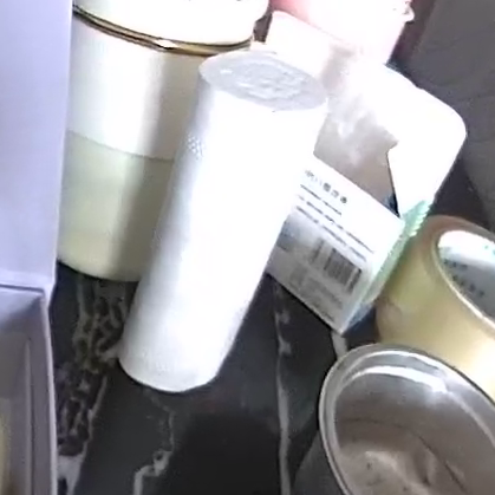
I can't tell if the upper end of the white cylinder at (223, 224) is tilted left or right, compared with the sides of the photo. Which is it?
right
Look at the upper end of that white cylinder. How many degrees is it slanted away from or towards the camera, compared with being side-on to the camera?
34° towards
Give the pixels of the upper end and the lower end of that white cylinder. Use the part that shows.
(279, 55) and (156, 391)
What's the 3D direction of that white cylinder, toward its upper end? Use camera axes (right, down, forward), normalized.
[0.33, -0.77, -0.54]
